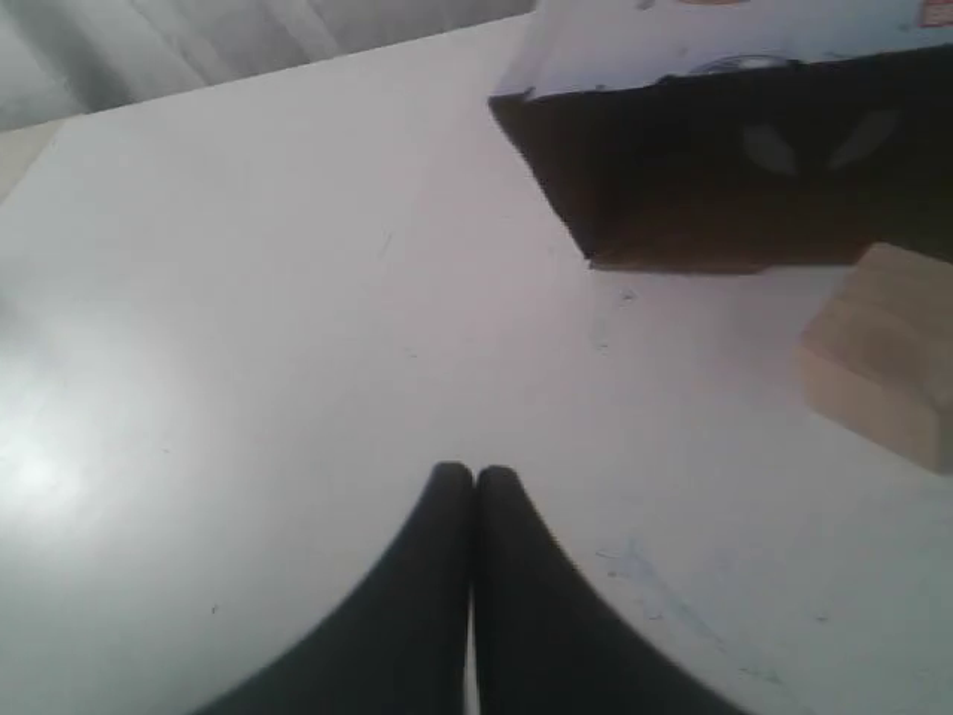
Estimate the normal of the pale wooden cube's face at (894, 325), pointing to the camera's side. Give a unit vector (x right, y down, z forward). x=-0.46, y=-0.50, z=-0.73
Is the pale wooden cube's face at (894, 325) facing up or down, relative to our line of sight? up
